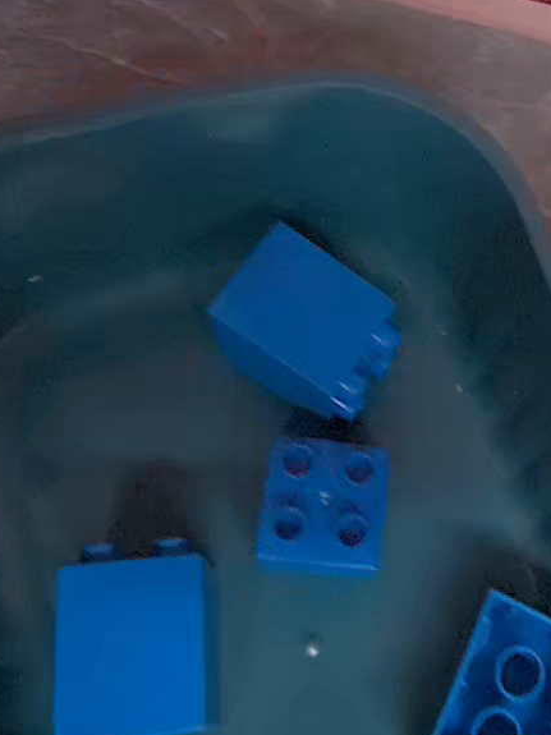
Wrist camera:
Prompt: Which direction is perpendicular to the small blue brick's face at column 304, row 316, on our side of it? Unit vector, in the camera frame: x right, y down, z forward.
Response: [-0.02, -0.29, -0.96]

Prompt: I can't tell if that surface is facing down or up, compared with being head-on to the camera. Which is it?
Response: Up.

